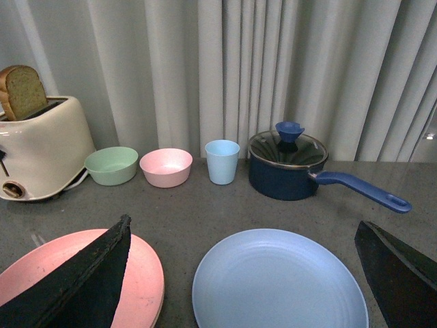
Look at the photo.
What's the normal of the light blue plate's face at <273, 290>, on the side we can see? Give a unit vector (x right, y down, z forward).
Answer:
[0.01, -0.86, -0.51]
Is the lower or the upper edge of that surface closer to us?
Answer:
Lower.
